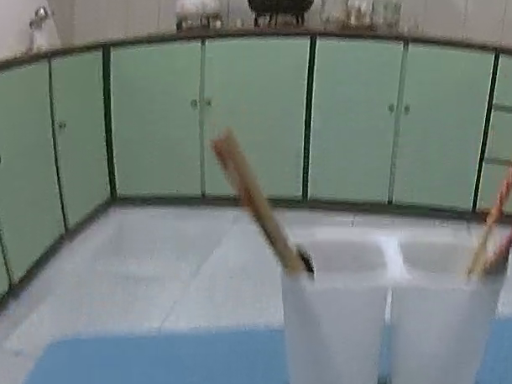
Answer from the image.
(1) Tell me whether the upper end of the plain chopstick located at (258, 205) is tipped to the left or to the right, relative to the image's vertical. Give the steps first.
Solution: Ends: upper (218, 135); lower (298, 275)
Result: left
